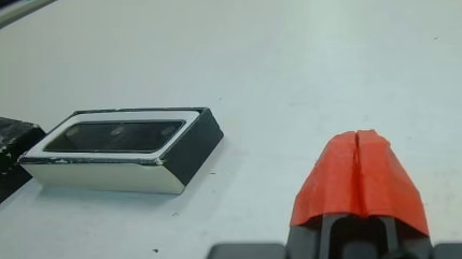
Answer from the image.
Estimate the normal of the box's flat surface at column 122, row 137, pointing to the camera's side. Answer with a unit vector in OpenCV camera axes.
[-0.38, -0.78, -0.49]
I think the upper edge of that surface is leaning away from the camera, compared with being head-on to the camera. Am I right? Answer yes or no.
yes
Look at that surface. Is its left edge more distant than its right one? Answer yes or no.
yes
